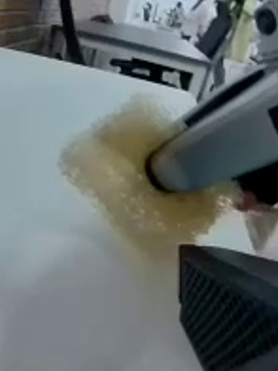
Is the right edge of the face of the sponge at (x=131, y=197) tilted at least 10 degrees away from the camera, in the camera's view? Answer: Yes
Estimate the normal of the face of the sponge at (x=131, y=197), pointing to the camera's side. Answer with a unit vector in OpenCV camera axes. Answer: (0.39, -0.01, -0.92)
